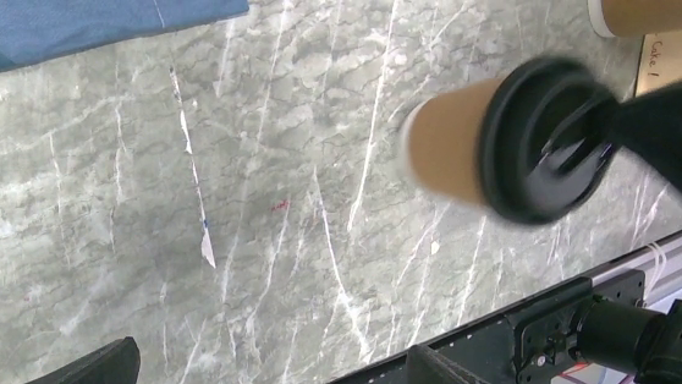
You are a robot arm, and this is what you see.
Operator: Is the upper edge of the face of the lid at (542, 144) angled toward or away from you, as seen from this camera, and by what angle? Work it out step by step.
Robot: Normal (right, down, forward): (0.45, 0.12, -0.88)
Result: toward me by 7 degrees
